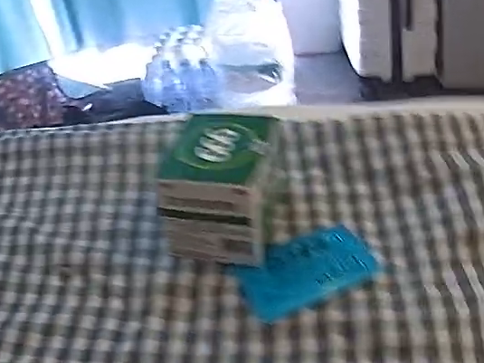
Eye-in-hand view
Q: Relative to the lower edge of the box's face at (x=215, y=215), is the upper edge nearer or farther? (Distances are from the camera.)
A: Nearer
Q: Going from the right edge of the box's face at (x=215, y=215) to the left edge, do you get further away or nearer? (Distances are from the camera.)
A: Further away
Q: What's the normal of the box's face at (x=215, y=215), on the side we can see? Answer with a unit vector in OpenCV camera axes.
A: (-0.25, 0.58, -0.77)
